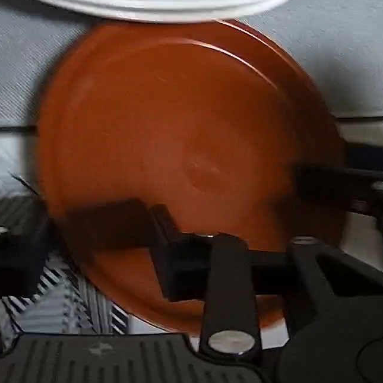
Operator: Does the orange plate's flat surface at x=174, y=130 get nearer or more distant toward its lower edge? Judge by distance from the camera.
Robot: Nearer.
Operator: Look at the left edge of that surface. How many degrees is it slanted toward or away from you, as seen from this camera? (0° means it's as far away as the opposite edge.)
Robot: 23° toward.
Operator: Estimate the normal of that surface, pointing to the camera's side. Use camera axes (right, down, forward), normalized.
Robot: x=0.42, y=-0.12, z=-0.90
